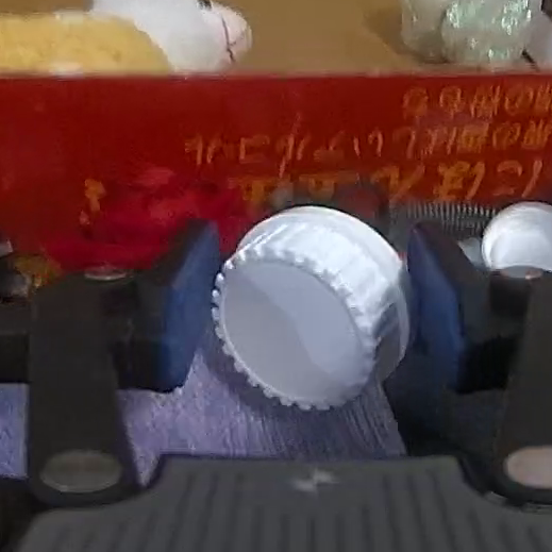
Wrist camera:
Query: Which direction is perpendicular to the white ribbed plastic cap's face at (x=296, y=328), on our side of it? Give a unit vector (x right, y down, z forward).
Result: x=-0.38, y=0.37, z=-0.85
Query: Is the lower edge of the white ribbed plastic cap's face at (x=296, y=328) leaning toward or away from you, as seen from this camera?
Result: away
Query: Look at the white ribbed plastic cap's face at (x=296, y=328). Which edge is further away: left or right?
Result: left
